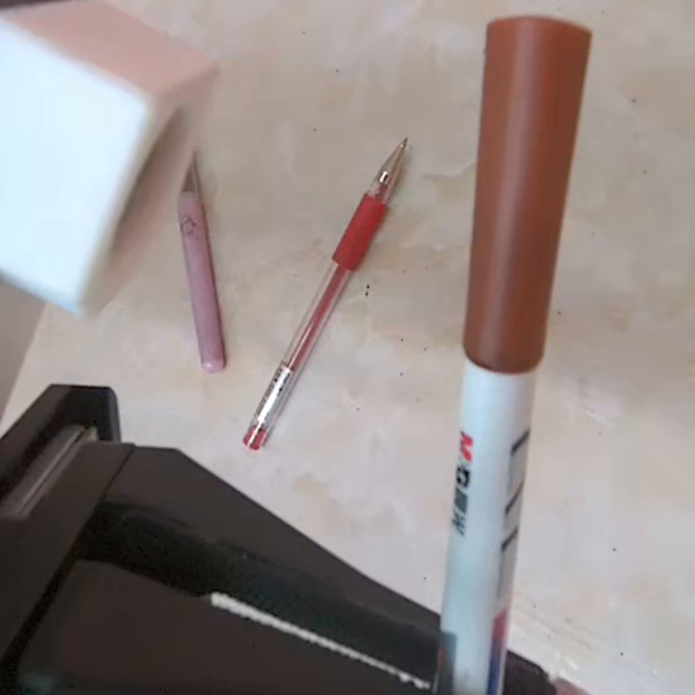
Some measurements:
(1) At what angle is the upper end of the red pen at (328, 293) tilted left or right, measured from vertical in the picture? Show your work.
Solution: Ends: upper (407, 140); lower (249, 448)
Result: right by 27°
